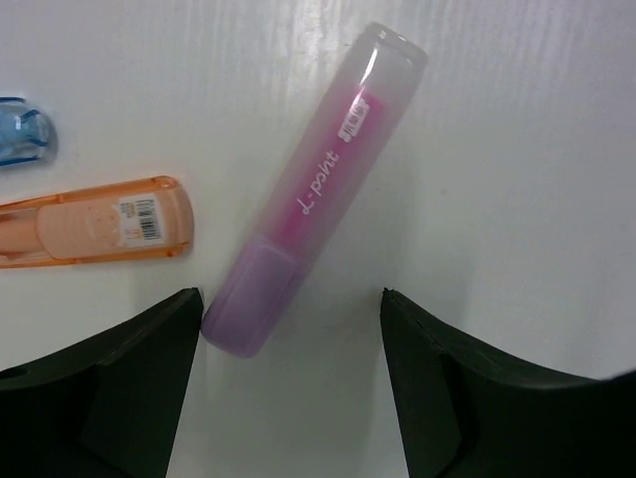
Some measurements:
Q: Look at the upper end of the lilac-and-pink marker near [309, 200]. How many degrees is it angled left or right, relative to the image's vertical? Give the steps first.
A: Ends: upper [402, 36]; lower [223, 350]
Result: right by 30°
